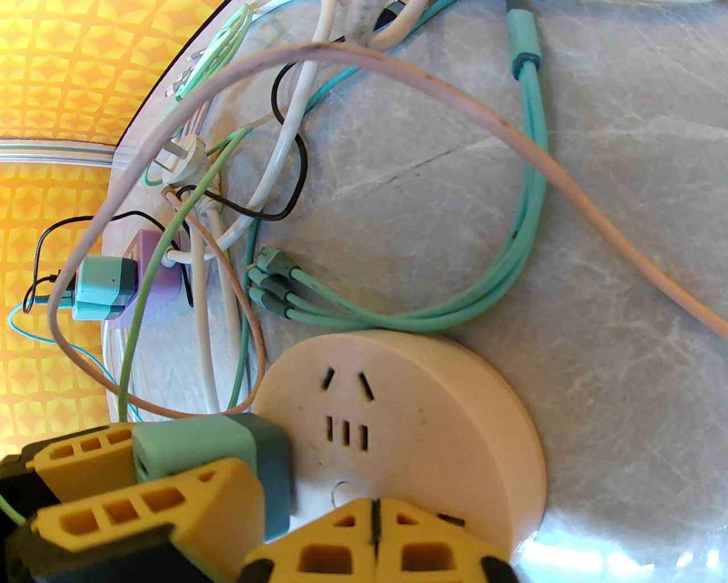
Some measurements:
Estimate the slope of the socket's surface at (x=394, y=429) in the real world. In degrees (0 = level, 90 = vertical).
1°

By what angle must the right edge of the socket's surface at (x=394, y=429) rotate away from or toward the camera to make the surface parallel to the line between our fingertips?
turn it 39° away from the camera

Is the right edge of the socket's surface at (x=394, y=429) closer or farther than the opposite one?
closer

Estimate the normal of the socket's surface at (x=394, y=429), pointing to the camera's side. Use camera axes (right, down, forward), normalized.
[-0.64, -0.03, -0.77]

